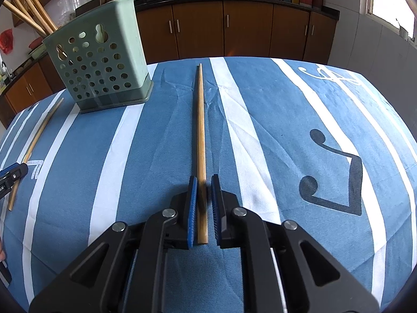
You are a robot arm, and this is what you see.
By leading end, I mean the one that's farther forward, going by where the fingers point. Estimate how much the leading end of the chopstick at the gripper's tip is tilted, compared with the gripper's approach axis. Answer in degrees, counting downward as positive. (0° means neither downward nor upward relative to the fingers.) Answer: -36
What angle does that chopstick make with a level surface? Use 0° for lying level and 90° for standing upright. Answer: 1°.
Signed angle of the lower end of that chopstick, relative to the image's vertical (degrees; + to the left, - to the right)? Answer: -1
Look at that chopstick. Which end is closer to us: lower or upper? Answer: Lower.
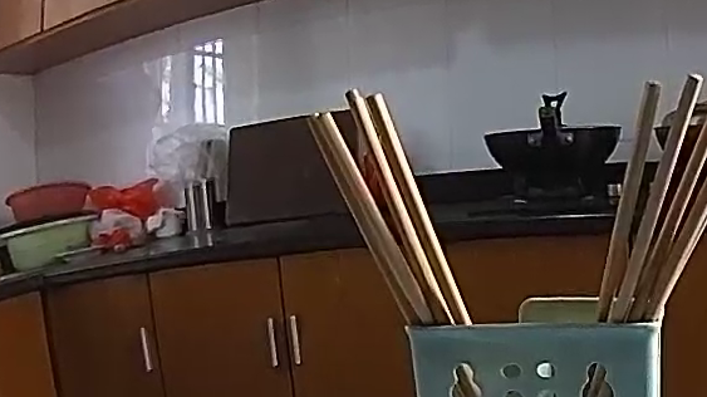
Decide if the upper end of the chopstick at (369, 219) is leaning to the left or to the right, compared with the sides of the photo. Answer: Left.
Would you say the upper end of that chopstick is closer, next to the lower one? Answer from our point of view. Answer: Yes.
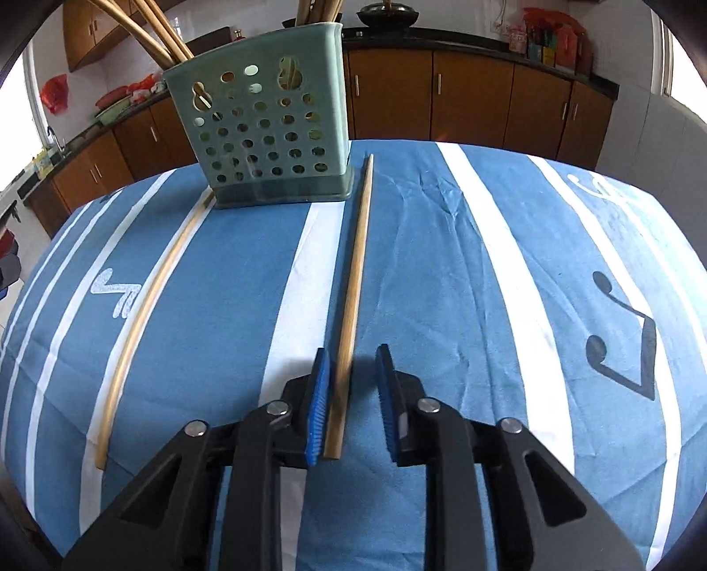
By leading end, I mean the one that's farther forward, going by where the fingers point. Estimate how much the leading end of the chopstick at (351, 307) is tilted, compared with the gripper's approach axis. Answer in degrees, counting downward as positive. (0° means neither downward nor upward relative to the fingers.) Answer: -38
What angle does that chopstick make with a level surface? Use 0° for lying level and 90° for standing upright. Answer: 0°.
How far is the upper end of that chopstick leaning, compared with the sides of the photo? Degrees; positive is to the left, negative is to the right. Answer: -8
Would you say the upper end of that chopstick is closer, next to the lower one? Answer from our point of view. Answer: No.
